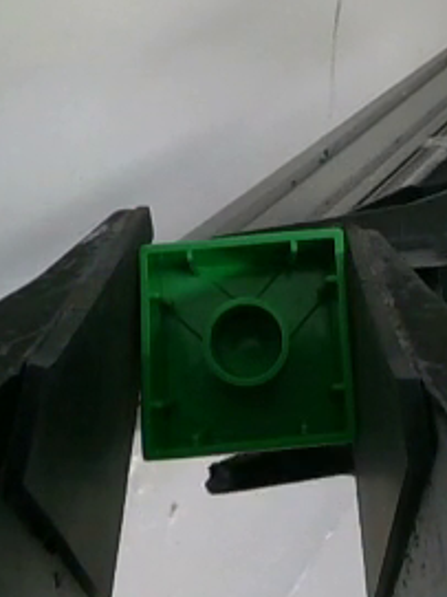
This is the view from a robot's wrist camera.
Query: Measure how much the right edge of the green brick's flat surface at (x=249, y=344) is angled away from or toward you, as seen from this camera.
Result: 0°.
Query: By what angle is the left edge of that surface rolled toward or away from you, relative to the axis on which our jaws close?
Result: Toward me by 2°.
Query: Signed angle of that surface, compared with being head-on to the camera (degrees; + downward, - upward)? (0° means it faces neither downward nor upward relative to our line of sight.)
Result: -2
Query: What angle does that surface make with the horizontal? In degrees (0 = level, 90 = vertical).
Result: 47°.
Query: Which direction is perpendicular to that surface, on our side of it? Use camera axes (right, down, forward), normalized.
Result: x=-0.04, y=-0.09, z=-1.00
